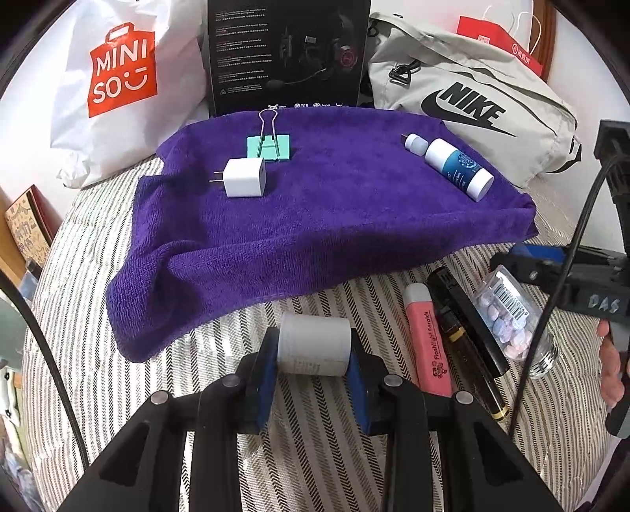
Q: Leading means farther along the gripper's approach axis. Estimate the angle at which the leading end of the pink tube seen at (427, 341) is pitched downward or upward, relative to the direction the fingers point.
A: 41° up.
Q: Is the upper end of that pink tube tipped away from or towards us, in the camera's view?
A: Away.
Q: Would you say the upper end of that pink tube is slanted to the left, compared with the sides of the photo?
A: Yes.
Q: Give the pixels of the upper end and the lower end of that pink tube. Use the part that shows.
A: (413, 283) and (436, 400)
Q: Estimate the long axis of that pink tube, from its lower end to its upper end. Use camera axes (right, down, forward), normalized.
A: [-0.04, -0.79, 0.61]
